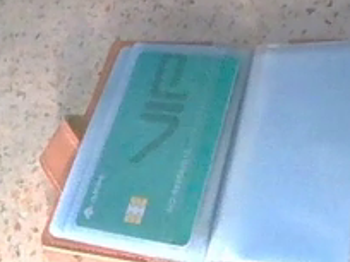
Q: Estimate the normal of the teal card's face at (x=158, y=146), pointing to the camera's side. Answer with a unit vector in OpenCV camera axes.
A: x=-0.38, y=-0.43, z=-0.82
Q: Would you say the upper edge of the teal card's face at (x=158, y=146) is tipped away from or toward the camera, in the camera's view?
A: away
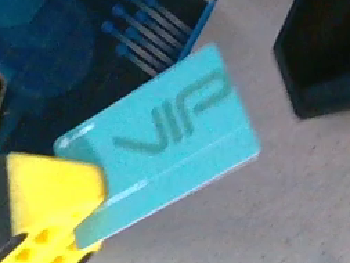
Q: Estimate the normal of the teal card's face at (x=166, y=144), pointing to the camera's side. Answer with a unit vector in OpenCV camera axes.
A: x=-0.48, y=-0.30, z=-0.83
